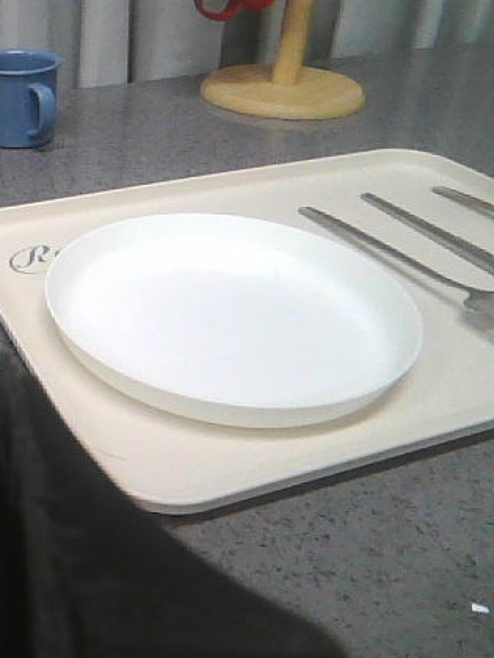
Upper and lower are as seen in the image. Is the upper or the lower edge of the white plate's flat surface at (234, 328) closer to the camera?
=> lower
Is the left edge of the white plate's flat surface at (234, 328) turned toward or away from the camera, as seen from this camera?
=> toward
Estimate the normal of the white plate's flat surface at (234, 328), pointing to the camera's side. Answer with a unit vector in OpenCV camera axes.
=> [0.14, -0.83, -0.55]
